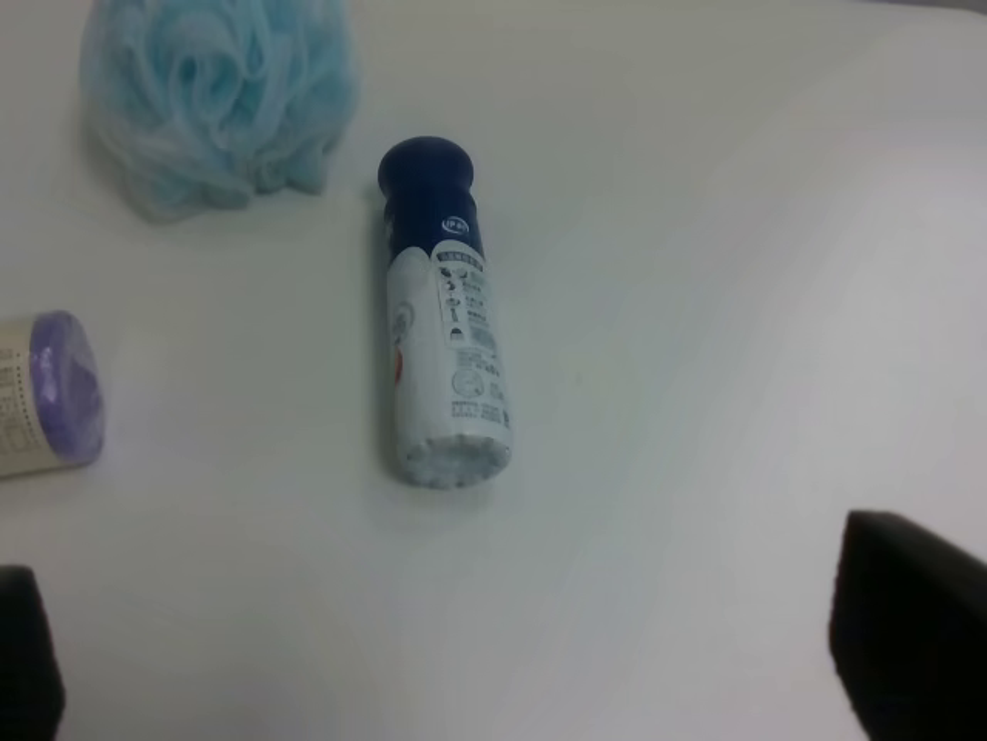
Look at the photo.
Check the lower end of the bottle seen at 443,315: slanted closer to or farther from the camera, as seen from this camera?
Closer
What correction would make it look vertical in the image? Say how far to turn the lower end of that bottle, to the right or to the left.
Turn it left by 7 degrees
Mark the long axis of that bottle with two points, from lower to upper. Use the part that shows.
465,486 and 420,137
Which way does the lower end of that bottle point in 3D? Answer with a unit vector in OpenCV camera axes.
(0.13, 0.82, -0.56)
